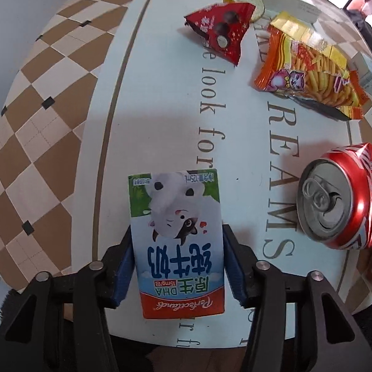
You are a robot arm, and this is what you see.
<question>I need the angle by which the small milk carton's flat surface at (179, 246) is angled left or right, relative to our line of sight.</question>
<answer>Right by 2°.</answer>
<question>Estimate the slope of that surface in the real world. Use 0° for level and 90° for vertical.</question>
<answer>4°.</answer>
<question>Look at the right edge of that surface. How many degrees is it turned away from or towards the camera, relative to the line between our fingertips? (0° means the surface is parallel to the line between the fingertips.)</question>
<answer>Away by 1°.</answer>
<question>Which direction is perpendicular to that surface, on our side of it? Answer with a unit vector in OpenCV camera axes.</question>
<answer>[0.06, -0.12, -0.99]</answer>
